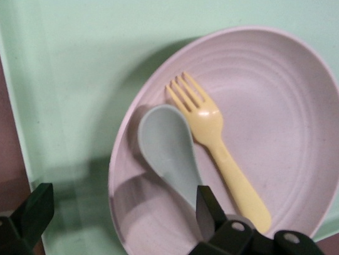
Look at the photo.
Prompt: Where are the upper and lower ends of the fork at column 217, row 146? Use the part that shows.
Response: column 179, row 74 and column 263, row 232

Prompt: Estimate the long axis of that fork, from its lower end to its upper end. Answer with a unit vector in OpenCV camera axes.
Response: x=-0.47, y=-0.81, z=-0.35

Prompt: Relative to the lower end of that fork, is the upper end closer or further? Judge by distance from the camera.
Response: Closer.

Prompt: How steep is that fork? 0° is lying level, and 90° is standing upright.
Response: 2°.

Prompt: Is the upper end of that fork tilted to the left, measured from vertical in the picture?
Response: Yes.

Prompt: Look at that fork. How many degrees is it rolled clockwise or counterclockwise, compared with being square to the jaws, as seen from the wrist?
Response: 30° counterclockwise.

